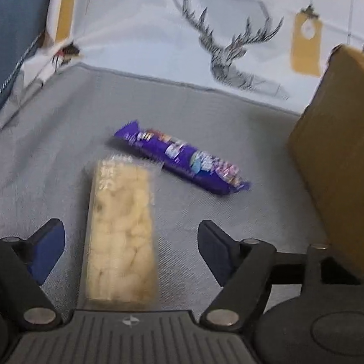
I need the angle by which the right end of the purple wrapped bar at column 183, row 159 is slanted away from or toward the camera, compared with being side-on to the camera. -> 2 degrees toward
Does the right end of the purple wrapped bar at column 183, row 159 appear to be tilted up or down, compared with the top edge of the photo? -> down
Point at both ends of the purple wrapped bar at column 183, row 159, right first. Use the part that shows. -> column 247, row 191 and column 117, row 127
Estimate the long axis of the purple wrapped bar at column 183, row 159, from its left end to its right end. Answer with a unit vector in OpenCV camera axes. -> (0.89, 0.45, -0.01)
